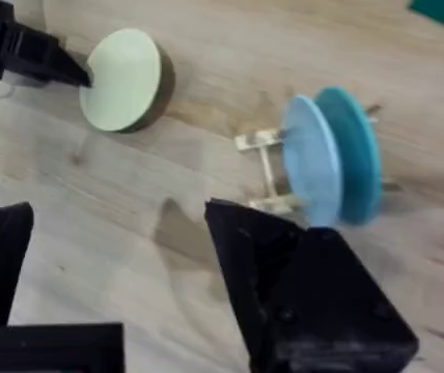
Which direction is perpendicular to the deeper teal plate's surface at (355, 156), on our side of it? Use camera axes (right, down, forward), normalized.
(-0.97, 0.15, -0.18)
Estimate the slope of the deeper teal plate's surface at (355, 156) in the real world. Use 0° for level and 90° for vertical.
78 deg
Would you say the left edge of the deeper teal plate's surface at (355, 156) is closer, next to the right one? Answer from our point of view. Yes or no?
no
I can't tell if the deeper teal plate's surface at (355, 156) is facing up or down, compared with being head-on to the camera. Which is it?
down
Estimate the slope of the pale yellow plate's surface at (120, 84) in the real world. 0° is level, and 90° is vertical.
14 deg
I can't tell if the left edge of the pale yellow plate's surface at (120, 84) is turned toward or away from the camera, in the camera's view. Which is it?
away
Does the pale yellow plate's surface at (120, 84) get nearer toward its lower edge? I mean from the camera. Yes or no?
yes
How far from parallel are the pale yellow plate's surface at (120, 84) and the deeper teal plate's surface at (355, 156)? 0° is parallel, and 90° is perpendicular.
65 deg
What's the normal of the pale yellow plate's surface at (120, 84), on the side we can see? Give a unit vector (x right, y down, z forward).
(-0.27, -0.09, -0.96)
